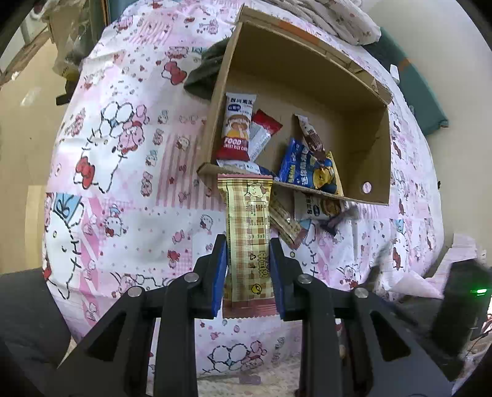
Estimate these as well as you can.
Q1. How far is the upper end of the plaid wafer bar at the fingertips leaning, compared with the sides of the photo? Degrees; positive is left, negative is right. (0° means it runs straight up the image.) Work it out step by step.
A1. Ends: upper (246, 173); lower (250, 316)
Result: 2

